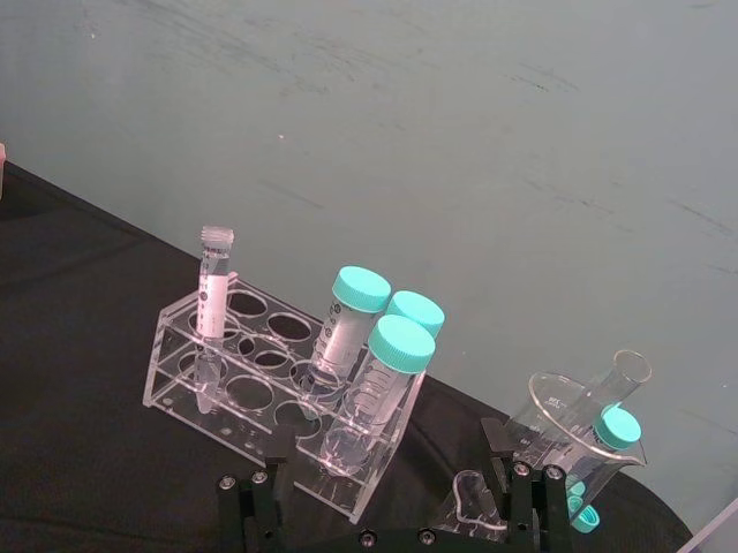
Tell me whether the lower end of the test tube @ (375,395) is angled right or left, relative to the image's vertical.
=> Left.
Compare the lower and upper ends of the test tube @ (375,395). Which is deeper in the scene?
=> Lower.
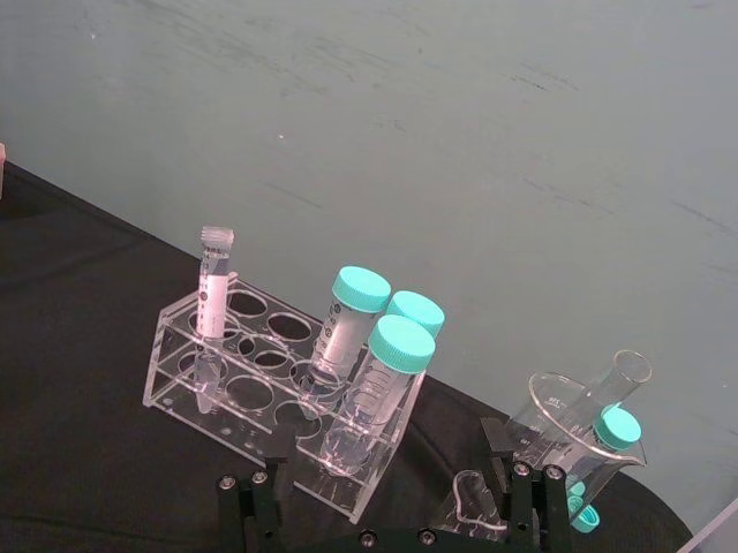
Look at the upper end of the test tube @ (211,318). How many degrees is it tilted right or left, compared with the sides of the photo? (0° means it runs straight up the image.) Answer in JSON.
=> {"direction": "right", "degrees": 4}
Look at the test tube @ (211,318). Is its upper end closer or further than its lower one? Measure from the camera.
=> Closer.
